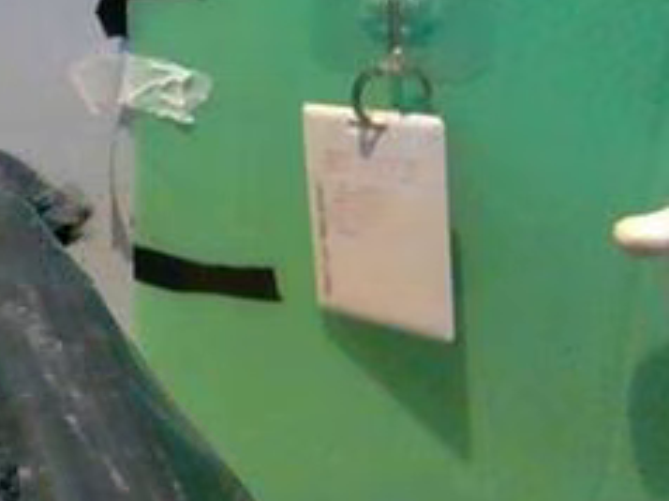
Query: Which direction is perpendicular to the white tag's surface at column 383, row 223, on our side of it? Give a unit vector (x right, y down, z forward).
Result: (-0.47, 0.39, -0.79)
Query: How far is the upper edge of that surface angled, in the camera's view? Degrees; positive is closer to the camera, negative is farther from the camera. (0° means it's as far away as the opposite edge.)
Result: 25
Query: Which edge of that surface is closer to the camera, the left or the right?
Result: Right
